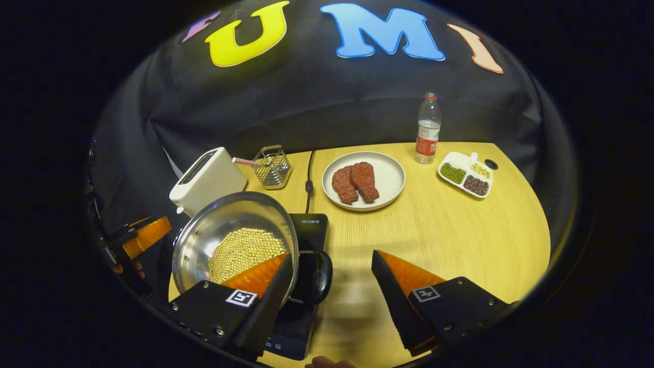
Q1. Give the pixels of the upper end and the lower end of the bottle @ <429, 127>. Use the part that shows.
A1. <430, 92> and <423, 163>

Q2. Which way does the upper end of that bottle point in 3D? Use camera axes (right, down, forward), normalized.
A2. (-0.12, -0.82, -0.56)

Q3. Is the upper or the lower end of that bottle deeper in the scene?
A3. lower

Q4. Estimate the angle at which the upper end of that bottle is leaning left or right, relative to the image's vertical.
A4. right by 5 degrees

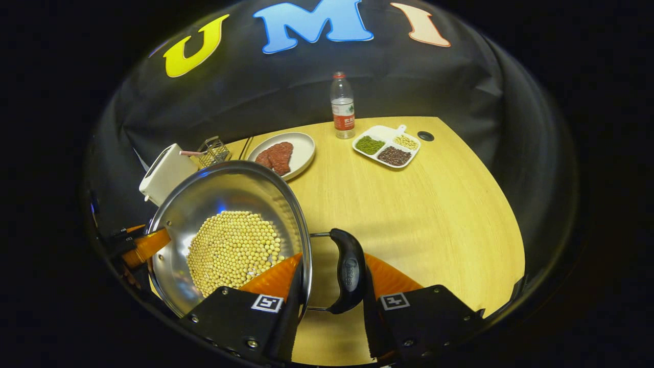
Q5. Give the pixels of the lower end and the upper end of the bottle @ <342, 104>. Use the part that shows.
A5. <345, 138> and <338, 71>

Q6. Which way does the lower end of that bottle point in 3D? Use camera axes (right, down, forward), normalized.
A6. (0.12, 0.75, 0.66)

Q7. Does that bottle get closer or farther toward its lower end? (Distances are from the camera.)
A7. farther

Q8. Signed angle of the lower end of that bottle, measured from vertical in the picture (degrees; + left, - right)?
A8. -6

